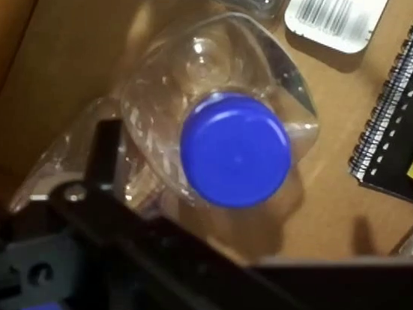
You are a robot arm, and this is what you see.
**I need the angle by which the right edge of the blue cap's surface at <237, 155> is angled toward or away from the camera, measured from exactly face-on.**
6° away from the camera

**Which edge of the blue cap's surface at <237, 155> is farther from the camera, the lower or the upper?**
the lower edge

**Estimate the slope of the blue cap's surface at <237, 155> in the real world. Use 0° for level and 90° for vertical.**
3°

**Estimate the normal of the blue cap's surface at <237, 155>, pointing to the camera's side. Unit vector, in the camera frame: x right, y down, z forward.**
[0.04, 0.35, -0.94]

